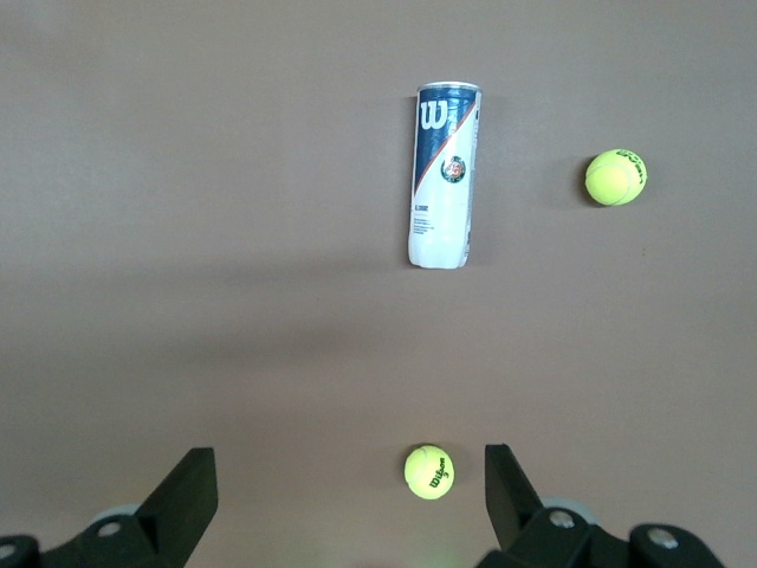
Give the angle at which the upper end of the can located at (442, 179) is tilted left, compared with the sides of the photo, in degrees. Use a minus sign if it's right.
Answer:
-5
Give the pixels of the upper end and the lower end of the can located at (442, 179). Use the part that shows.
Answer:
(450, 82) and (435, 268)
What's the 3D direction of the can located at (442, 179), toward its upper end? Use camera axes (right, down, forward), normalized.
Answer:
x=0.05, y=-0.98, z=-0.20
